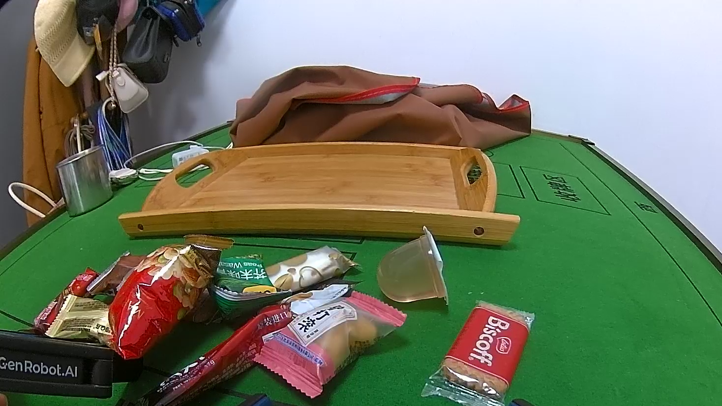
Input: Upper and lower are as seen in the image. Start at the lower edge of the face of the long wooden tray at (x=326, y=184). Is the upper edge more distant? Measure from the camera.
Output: Yes.
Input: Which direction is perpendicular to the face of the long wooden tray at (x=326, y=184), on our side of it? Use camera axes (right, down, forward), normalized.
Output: (-0.02, -0.94, -0.34)
